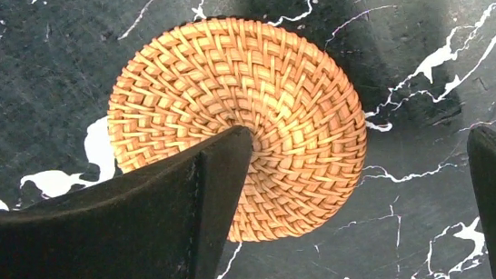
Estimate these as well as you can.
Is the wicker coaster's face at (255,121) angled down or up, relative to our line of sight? down
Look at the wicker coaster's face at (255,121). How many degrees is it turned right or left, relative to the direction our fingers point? 7 degrees right
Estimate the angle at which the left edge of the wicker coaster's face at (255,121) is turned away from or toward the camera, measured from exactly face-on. 11 degrees away from the camera
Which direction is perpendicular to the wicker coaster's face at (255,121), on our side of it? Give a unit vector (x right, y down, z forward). x=-0.19, y=0.36, z=-0.91
